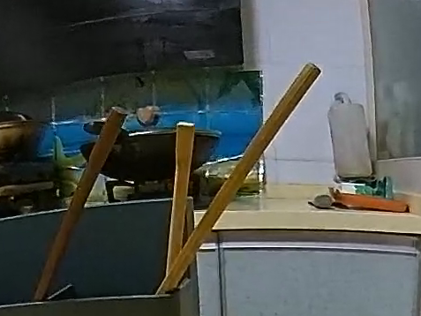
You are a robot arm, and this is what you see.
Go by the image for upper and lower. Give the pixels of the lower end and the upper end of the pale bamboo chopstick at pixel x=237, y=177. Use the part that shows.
x=162, y=295 and x=315, y=65
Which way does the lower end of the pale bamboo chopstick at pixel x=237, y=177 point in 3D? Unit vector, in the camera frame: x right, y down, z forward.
[-0.47, 0.81, 0.35]
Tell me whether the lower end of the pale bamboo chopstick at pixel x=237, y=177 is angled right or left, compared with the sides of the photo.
Left
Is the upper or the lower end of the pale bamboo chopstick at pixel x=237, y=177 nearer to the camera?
The upper end
